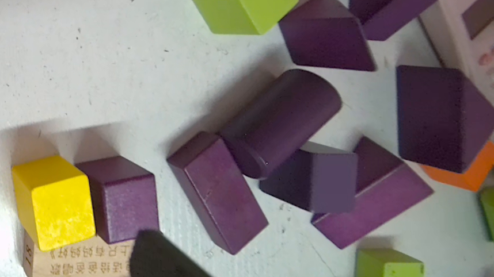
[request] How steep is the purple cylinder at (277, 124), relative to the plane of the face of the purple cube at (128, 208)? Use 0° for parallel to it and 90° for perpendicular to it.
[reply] 2 degrees
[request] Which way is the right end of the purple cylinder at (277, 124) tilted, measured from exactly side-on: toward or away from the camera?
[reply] away
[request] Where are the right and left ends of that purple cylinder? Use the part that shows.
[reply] (324, 79) and (233, 165)
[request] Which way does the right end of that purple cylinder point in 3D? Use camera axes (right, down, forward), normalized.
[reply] [0.61, -0.67, 0.43]
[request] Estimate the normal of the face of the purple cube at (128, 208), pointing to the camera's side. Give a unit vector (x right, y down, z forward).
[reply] [0.72, 0.19, -0.67]
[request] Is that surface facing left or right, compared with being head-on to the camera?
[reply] right
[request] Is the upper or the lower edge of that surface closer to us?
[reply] upper
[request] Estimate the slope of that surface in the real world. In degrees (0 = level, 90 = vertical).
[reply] 1 degree
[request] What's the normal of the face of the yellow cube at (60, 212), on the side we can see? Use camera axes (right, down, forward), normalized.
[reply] [0.71, 0.20, -0.67]
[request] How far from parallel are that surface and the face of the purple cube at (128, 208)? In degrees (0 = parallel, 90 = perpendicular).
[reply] 1 degree
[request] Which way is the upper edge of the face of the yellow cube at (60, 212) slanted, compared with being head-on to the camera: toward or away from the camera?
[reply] toward
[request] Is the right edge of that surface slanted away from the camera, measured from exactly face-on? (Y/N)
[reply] Y
